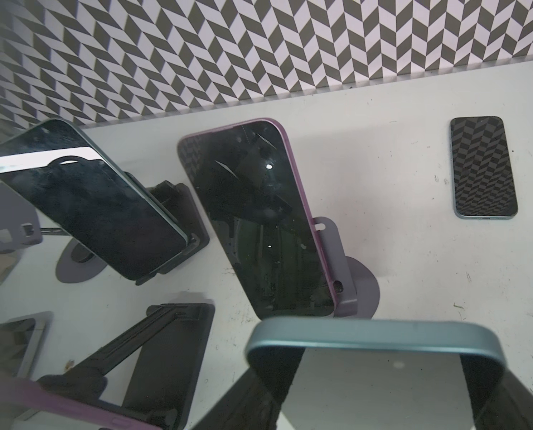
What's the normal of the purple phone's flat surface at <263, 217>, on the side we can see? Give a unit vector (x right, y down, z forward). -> (-0.37, 0.40, -0.84)
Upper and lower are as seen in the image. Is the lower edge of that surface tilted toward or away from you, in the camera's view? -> Away.
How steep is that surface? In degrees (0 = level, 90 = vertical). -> 52 degrees.
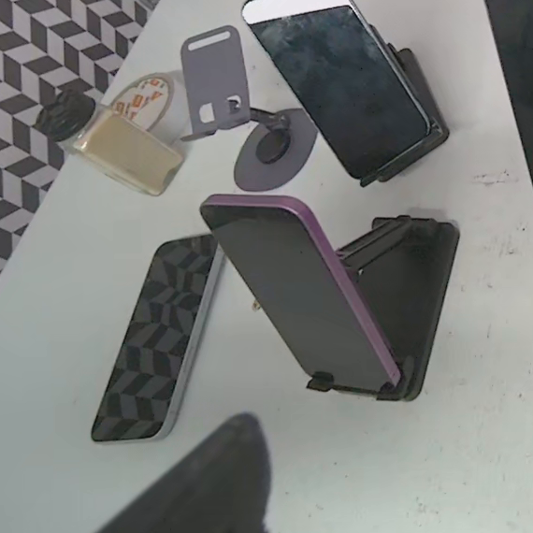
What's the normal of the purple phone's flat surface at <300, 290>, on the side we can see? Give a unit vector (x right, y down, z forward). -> (-0.51, 0.71, -0.49)
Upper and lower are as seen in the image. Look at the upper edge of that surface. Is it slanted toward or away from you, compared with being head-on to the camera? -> Toward.
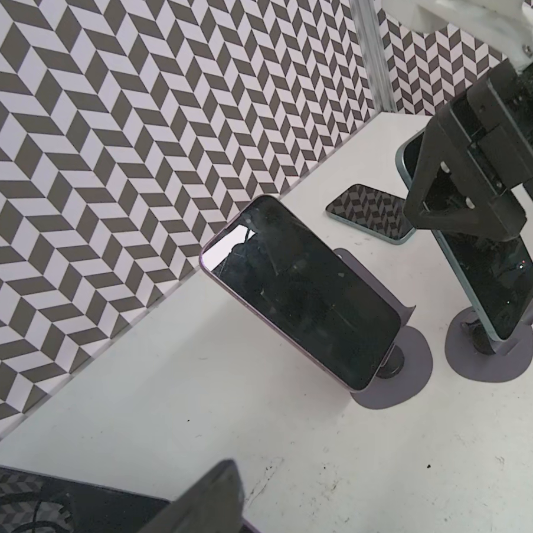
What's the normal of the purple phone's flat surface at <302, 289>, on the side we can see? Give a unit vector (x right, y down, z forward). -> (0.23, -0.24, -0.94)
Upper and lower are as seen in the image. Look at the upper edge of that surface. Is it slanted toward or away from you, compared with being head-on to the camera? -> Away.
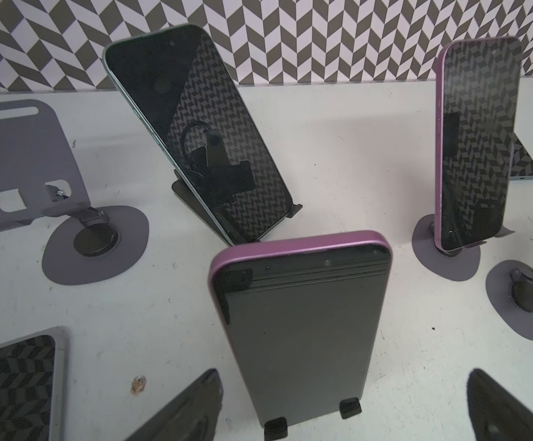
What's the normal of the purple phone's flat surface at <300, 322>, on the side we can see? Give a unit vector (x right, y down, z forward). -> (0.04, 0.57, -0.82)
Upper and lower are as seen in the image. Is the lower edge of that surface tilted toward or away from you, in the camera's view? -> Away.
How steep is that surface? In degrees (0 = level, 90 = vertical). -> 70 degrees.
